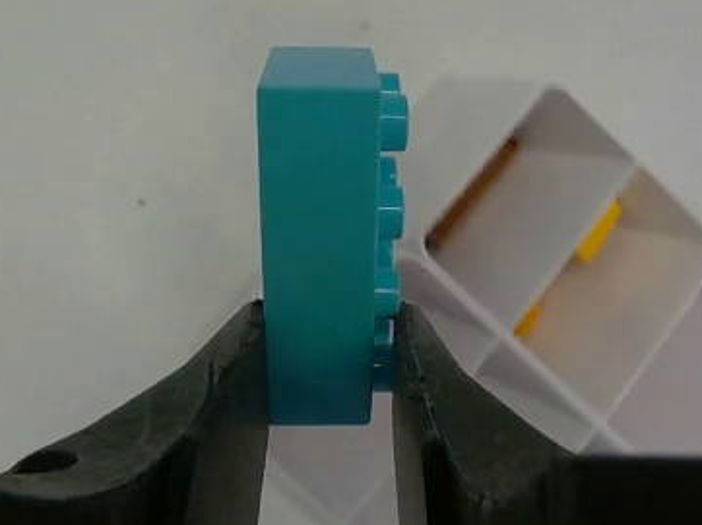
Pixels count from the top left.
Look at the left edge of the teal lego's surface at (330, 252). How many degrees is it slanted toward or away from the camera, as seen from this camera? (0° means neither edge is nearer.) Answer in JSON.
{"direction": "away", "degrees": 4}
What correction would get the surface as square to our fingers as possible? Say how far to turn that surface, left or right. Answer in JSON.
{"turn": "right", "degrees": 1}
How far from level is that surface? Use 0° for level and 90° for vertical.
32°
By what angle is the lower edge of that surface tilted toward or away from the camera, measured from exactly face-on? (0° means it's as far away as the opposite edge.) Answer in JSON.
{"direction": "away", "degrees": 26}
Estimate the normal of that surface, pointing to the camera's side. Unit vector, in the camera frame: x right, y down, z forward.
(-0.03, 0.44, -0.90)
